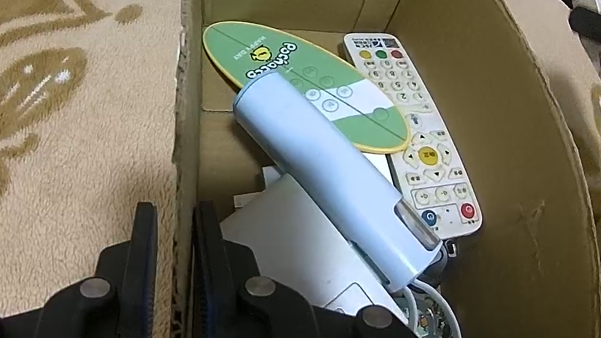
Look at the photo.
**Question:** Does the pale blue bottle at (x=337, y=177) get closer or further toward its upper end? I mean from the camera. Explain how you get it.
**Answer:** Ends: upper (x=247, y=84); lower (x=420, y=272)
Axis, lower to upper (right, down, forward): [-0.66, -0.71, 0.23]
Result: further

